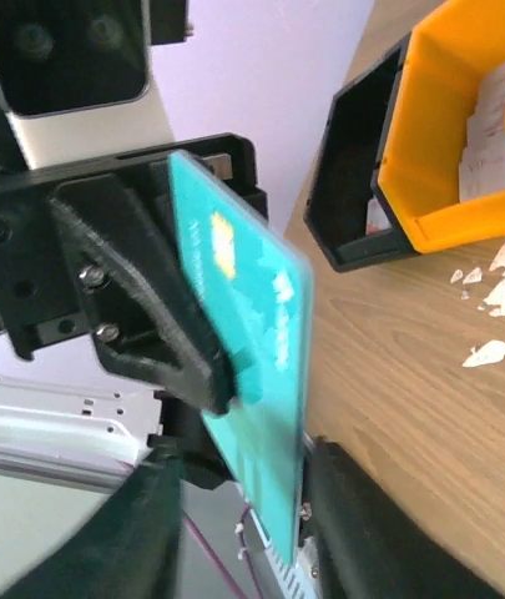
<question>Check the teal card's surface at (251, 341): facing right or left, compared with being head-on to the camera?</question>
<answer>left</answer>
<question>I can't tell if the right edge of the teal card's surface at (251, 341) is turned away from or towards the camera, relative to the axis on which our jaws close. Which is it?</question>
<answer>towards</answer>
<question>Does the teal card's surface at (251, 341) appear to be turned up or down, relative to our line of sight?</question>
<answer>down</answer>
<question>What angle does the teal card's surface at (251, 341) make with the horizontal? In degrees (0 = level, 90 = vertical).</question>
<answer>34°</answer>
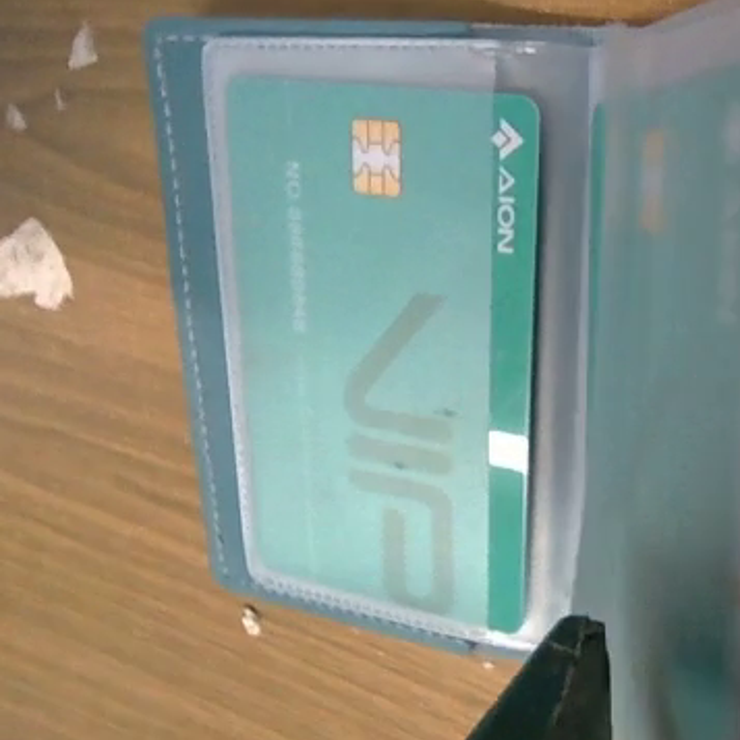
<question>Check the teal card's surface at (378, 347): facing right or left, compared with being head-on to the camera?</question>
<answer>left</answer>
